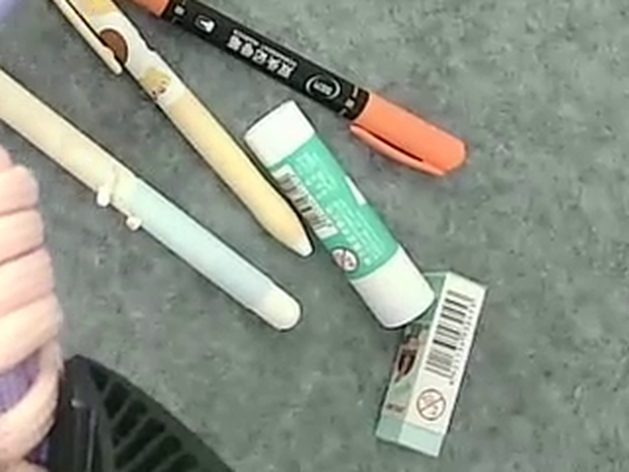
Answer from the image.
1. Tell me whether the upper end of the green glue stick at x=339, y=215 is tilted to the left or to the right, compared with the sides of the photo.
Left.
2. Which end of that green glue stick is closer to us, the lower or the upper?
Upper.
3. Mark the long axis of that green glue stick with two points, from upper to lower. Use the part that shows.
x=265, y=115 and x=416, y=319
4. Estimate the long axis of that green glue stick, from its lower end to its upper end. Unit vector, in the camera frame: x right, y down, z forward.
[-0.57, -0.79, -0.22]
